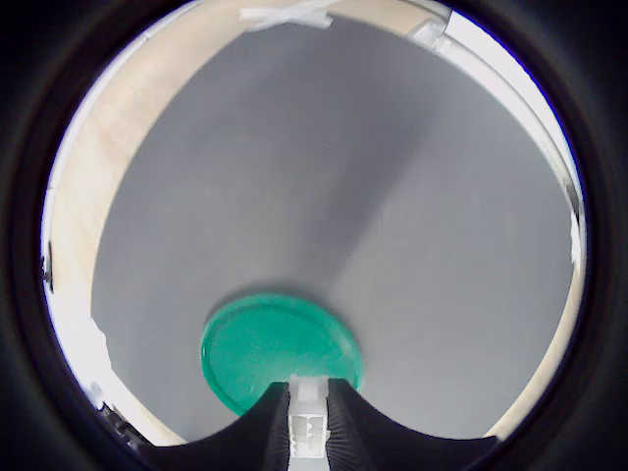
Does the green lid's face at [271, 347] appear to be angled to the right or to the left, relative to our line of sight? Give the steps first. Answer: Normal (right, down, forward): [-0.09, -0.05, -0.99]
Result: To the left.
